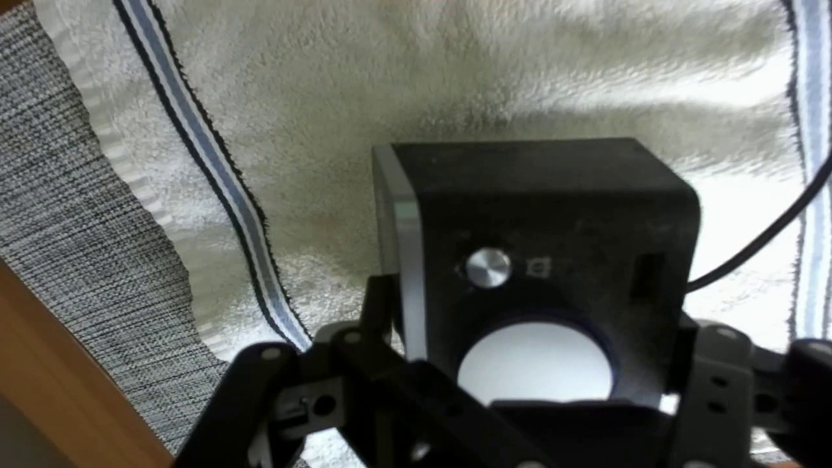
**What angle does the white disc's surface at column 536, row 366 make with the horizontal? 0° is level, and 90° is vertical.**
1°

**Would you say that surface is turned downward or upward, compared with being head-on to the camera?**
down

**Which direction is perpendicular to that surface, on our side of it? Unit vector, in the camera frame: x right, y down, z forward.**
x=-0.09, y=0.43, z=-0.90

